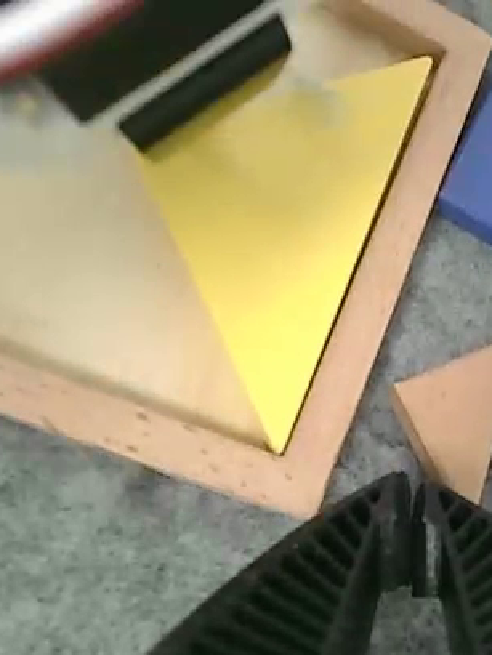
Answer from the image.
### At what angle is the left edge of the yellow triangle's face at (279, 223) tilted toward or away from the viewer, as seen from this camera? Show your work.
Normal (right, down, forward): [0.05, -0.22, -0.97]
Result: toward the viewer by 6°

